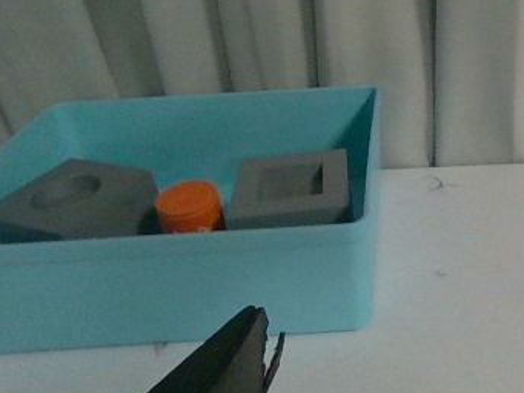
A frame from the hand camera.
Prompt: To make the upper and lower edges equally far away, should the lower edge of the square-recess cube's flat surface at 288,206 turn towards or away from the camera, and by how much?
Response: Turn it away from the camera by 55°.

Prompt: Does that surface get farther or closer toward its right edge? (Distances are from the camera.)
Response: Closer.

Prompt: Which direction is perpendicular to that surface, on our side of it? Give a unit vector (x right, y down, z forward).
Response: x=-0.17, y=-0.82, z=-0.55

